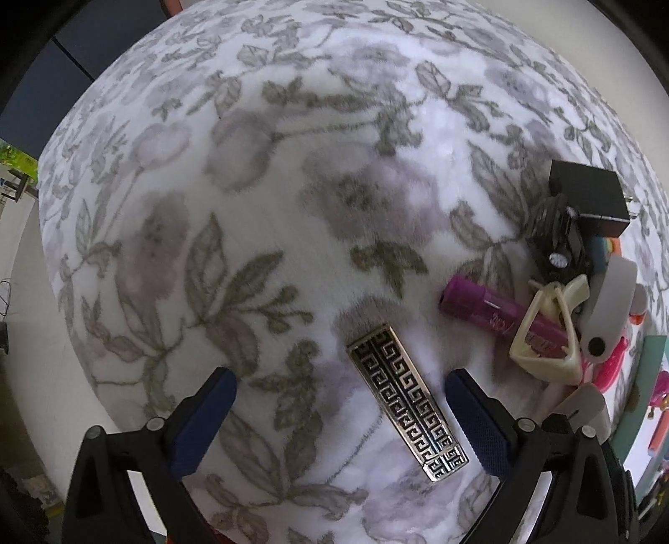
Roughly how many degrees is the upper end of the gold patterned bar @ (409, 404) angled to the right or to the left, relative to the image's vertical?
to the left by 30 degrees
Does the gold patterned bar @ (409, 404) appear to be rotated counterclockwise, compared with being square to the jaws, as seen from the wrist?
yes
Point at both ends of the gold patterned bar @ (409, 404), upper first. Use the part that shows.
(368, 333) and (450, 474)
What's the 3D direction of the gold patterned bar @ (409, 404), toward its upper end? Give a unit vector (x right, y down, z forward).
(-0.50, -0.85, 0.17)
